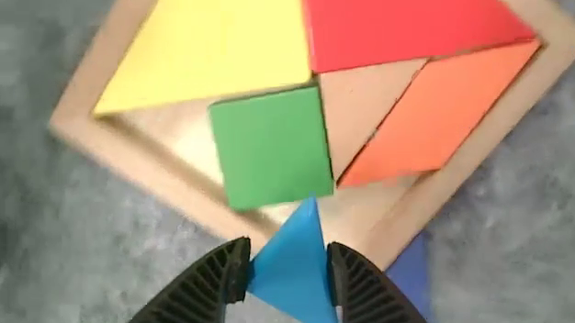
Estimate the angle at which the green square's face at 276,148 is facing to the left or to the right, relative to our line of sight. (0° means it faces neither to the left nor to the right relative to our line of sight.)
to the left by 3 degrees
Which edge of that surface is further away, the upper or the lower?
the lower edge
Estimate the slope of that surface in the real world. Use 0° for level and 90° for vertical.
1 degree
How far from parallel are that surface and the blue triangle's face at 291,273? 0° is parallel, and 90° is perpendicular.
18 degrees
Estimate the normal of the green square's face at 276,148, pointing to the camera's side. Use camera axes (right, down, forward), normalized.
[-0.03, 0.26, -0.96]
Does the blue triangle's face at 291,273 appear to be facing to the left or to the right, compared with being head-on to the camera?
to the left
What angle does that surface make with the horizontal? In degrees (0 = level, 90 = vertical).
19 degrees
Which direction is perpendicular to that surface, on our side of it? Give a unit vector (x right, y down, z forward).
[-0.22, 0.03, -0.97]
